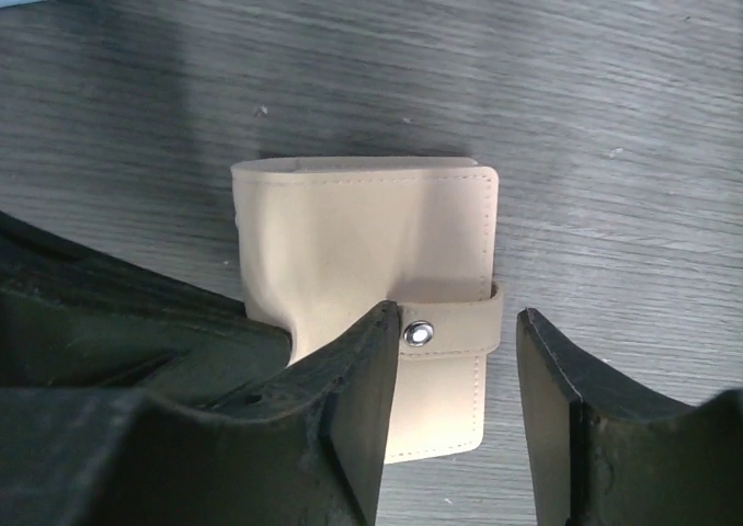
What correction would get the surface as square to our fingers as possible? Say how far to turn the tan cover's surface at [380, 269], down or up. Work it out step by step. Normal (right, down, forward): x=0.05, y=0.33, z=-0.94
Fingers: x=0.13, y=-0.77, z=0.63
Result: turn it down by 31°
